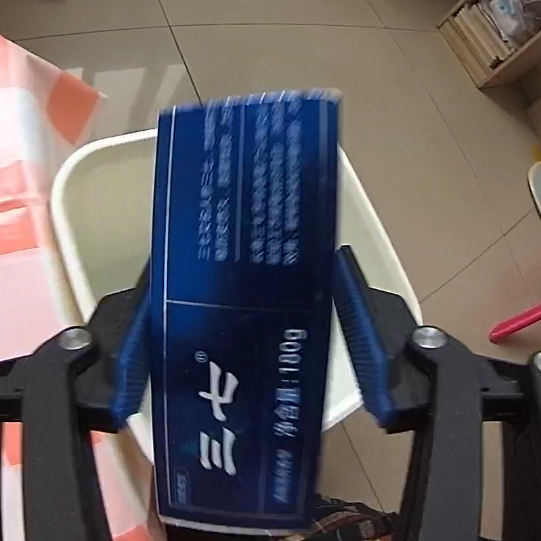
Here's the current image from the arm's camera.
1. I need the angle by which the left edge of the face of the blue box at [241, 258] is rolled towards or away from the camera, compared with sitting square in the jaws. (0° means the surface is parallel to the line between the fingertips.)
7 degrees away
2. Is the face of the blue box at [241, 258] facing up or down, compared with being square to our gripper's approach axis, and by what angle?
22 degrees up
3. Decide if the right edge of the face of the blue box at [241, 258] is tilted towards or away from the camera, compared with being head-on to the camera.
Towards
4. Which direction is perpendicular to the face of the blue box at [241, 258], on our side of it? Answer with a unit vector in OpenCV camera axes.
(-0.07, 0.16, -0.98)
